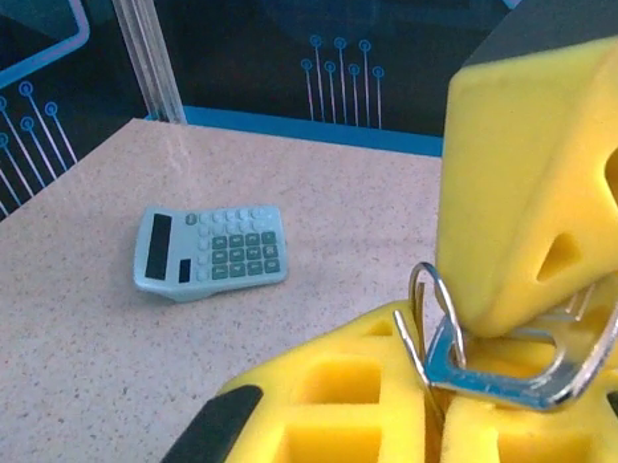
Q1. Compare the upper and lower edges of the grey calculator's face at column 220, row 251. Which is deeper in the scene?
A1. Upper

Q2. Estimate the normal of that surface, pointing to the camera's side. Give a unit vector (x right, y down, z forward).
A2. (0.01, -0.73, -0.69)

